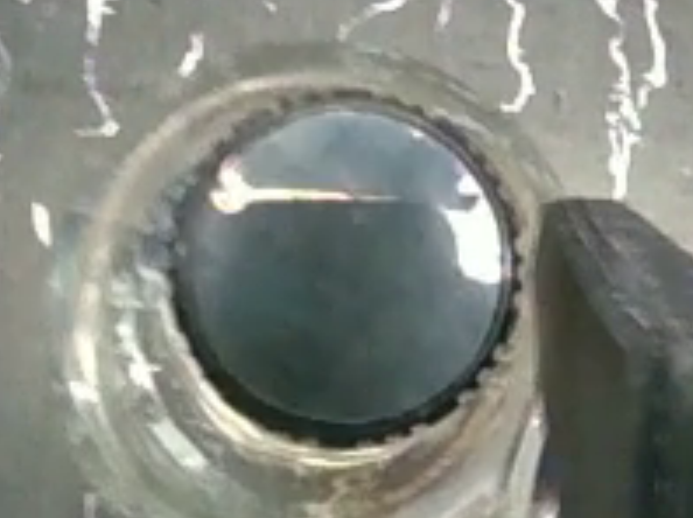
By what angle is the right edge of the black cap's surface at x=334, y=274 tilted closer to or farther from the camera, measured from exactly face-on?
2 degrees farther
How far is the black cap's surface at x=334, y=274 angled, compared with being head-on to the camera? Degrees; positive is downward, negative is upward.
2
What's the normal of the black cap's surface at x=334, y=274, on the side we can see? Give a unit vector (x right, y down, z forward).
(0.05, 0.02, -1.00)
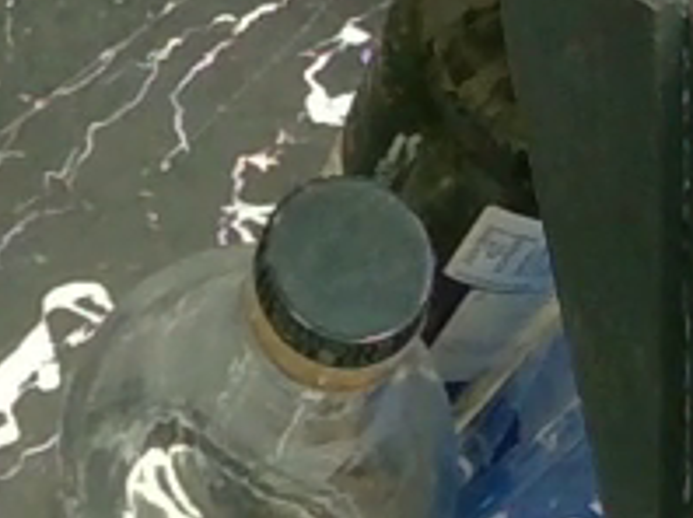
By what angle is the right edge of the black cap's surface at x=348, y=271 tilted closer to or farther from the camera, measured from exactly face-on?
8 degrees farther
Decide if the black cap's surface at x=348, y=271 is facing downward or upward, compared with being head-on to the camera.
up
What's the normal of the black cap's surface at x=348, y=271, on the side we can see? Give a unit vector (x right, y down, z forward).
(0.13, -0.30, -0.95)
